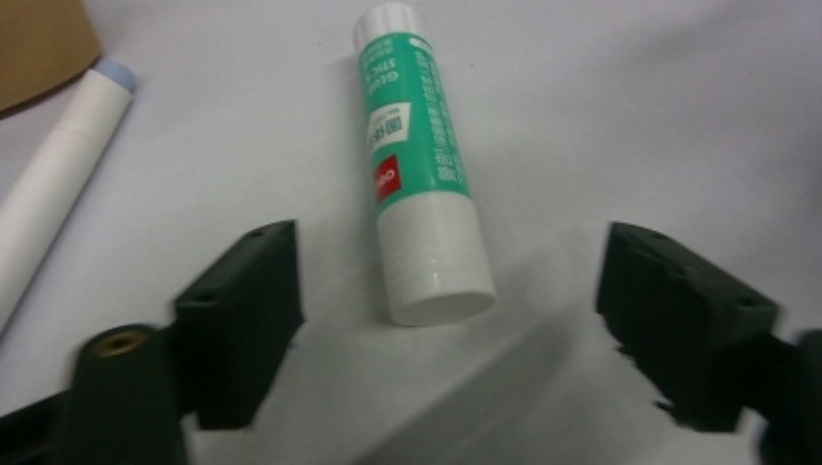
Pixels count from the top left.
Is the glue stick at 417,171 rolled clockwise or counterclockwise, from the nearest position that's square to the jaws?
counterclockwise

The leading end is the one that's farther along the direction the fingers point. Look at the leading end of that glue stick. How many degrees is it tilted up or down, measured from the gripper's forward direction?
up by 47°

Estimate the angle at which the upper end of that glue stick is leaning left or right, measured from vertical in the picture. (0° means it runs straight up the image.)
left by 11°

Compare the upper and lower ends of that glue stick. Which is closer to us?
lower

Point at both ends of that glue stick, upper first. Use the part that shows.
385,4 and 445,322

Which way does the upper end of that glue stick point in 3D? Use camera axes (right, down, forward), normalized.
x=-0.15, y=-0.90, z=0.42

